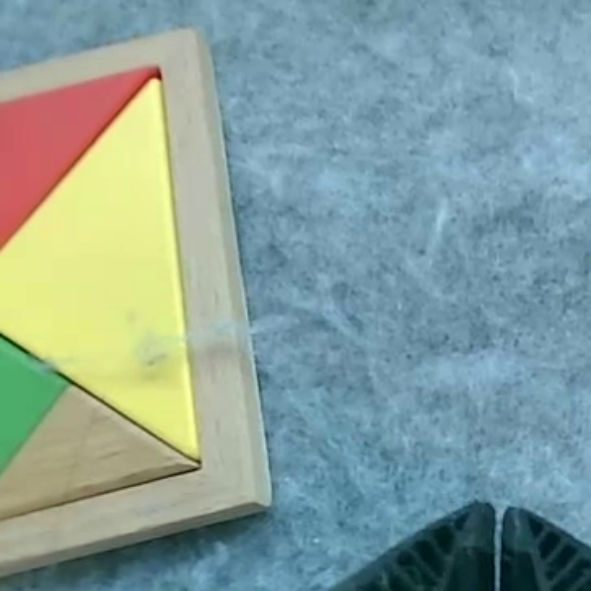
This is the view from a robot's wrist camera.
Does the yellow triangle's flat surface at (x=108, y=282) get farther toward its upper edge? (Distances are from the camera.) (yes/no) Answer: yes
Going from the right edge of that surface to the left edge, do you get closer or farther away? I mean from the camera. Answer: farther away
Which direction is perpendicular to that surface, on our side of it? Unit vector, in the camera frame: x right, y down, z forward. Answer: [-0.33, -0.40, -0.85]
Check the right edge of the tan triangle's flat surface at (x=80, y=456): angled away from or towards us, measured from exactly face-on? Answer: towards us
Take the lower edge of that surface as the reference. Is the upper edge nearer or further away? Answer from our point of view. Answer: further away
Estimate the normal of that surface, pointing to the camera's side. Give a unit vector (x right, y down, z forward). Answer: [-0.35, -0.38, -0.85]
